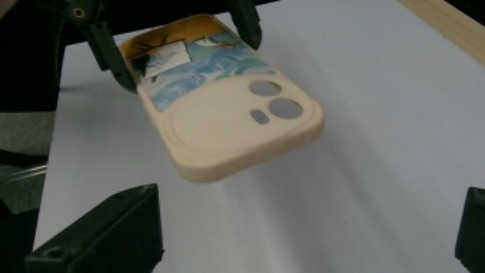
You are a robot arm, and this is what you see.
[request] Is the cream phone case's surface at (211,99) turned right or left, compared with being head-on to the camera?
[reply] Left
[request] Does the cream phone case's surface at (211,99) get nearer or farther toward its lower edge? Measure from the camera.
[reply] Nearer
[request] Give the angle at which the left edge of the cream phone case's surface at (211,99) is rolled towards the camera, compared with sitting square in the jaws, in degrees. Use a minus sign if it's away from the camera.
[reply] -4
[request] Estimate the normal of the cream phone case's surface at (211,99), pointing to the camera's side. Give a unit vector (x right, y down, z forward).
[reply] (-0.13, -0.72, -0.69)
